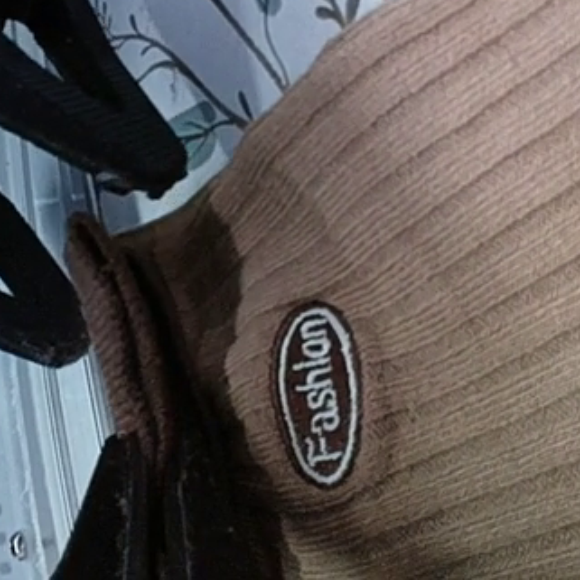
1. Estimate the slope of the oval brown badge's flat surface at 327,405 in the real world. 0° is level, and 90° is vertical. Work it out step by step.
Normal (right, down, forward): x=-0.56, y=-0.15, z=-0.81
Up: x=-0.71, y=-0.01, z=-0.71
Result: 13°
